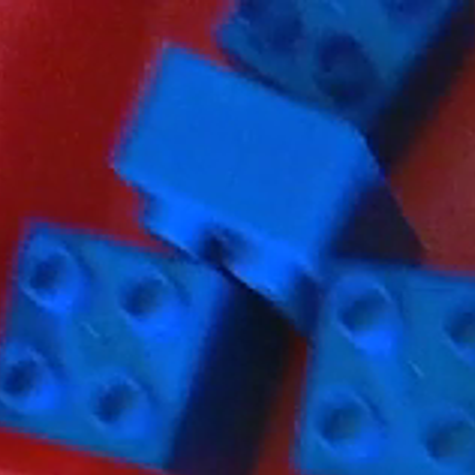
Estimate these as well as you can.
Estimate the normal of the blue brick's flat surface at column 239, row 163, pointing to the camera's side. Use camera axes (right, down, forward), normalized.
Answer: x=-0.29, y=-0.30, z=-0.91
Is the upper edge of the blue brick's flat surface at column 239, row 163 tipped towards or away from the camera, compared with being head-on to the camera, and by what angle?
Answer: Away by 21°
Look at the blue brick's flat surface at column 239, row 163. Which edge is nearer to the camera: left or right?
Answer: Right
